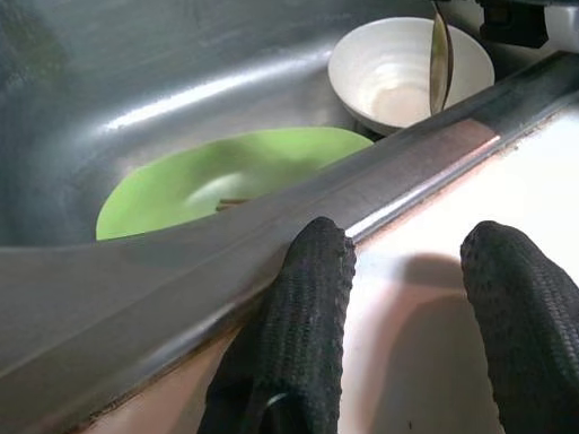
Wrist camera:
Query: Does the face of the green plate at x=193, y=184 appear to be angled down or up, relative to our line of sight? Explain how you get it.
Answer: Normal (right, down, forward): [-0.09, -0.67, -0.73]
Result: up
